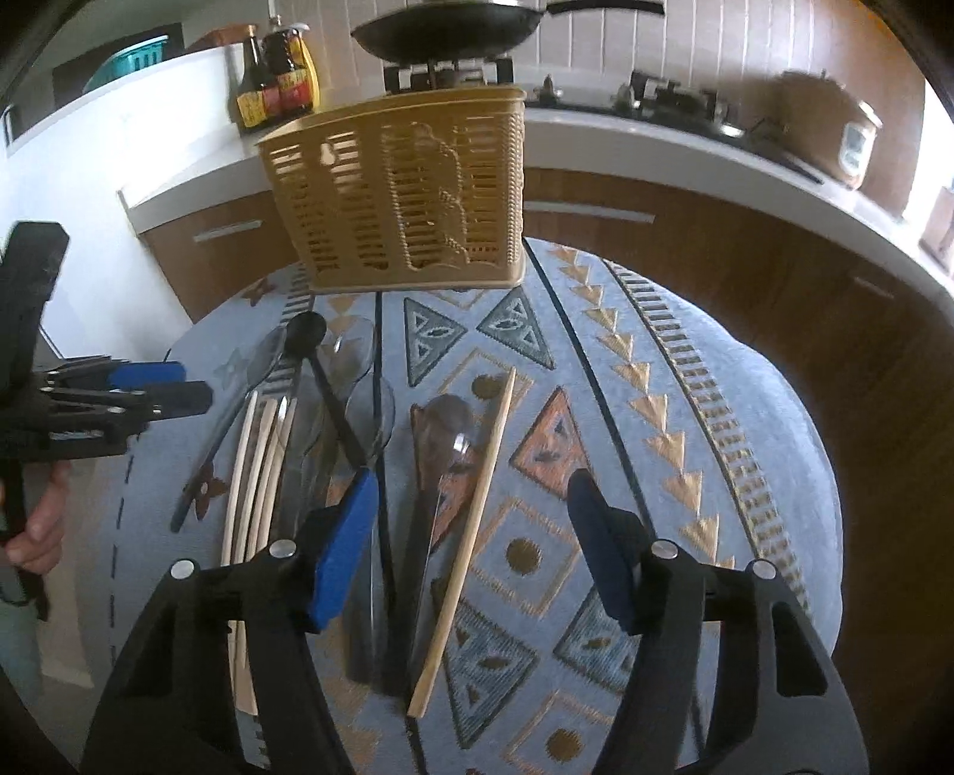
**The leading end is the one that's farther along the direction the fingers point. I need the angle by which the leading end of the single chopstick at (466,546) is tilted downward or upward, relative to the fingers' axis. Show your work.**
Ends: upper (513,367); lower (415,719)
Axis, lower to upper (right, down, forward): x=0.24, y=-0.79, z=0.57
Fingers: x=-0.01, y=-0.25, z=0.97
Result: Upward by 40°

